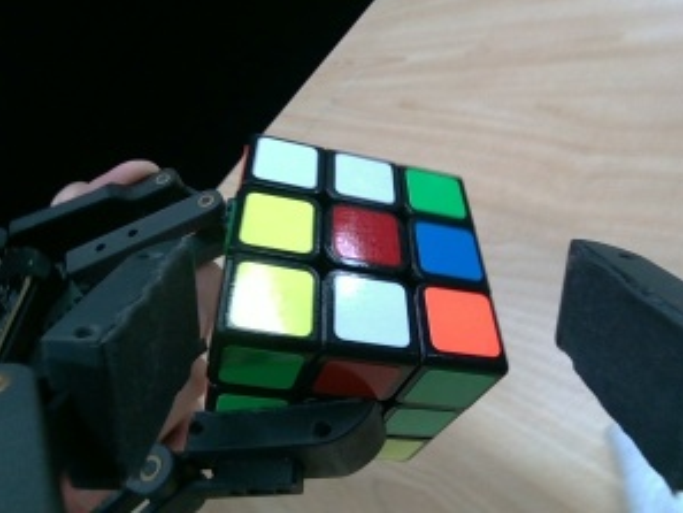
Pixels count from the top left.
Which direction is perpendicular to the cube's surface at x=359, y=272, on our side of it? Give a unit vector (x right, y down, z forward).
(0.23, -0.60, -0.77)
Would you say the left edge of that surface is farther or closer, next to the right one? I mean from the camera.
Closer.
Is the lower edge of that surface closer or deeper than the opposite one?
Closer.
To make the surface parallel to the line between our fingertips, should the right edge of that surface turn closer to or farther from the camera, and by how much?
Turn it 12° closer to the camera.
